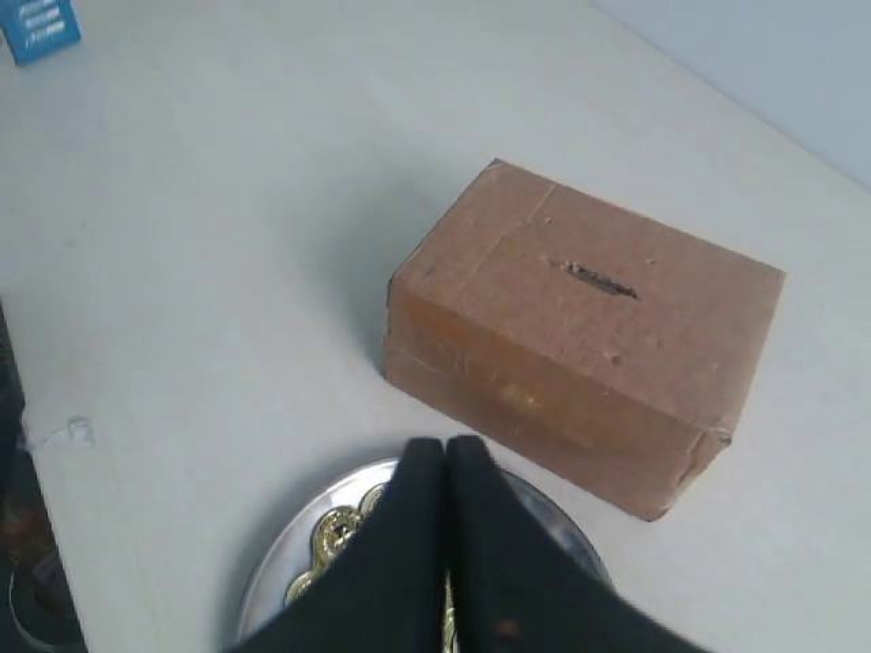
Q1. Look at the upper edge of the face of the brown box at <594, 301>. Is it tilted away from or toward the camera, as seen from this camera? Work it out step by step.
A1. Normal (right, down, forward): x=0.04, y=-0.59, z=-0.81
Result: away

